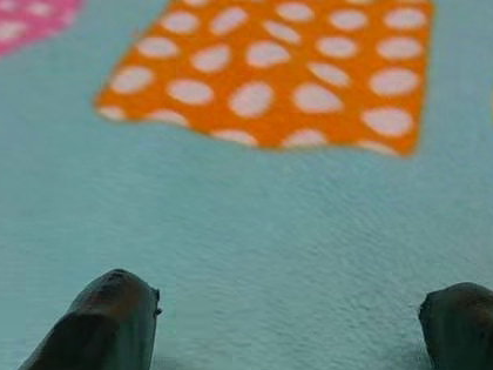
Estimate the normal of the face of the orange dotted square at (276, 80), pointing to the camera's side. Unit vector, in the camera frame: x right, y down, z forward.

(-0.04, -0.76, -0.65)

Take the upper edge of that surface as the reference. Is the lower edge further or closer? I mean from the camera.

closer

